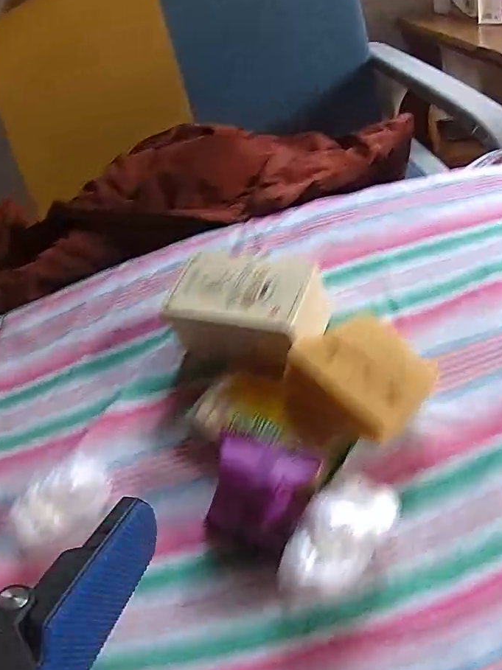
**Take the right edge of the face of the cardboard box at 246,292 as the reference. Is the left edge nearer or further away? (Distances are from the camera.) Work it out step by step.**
Normal (right, down, forward): (-0.31, -0.56, -0.77)
Result: further away

